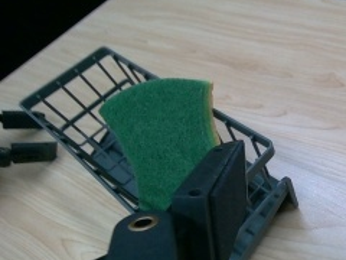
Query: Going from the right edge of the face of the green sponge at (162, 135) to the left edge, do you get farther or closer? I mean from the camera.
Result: farther
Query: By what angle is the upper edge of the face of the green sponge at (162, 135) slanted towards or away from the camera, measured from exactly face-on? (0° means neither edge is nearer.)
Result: 9° towards
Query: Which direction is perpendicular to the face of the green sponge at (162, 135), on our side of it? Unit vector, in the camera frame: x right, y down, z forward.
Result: x=-0.39, y=0.12, z=-0.91
